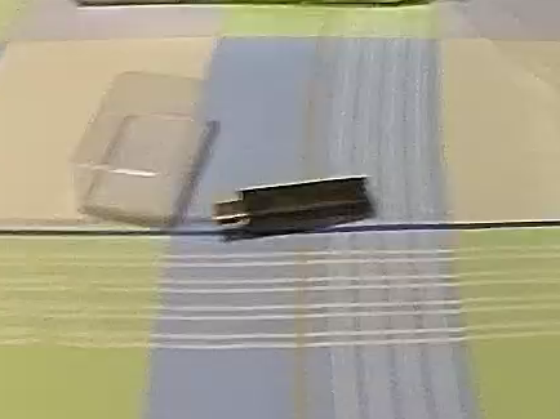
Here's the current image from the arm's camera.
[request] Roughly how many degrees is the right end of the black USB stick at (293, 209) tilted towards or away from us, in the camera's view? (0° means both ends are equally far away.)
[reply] 6° away from us
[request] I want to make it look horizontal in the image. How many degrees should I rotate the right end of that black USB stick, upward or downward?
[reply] turn it 8° downward
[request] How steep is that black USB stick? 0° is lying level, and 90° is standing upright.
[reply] 0°
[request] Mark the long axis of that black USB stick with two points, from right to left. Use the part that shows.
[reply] (373, 198) and (213, 220)
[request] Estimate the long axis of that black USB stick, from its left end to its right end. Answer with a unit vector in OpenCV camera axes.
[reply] x=0.99, y=-0.13, z=0.10
